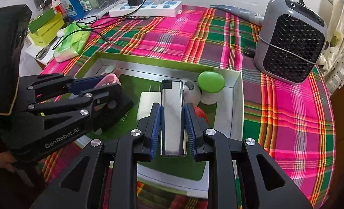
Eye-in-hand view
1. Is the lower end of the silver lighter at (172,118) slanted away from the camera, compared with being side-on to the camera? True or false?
False
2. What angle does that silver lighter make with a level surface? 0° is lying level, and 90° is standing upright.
4 degrees
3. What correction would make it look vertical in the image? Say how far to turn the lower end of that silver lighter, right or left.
Turn it 3 degrees left
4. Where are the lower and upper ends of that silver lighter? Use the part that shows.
(174,156) and (170,79)
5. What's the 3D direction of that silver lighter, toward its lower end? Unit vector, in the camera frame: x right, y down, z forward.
[0.05, 0.91, -0.41]
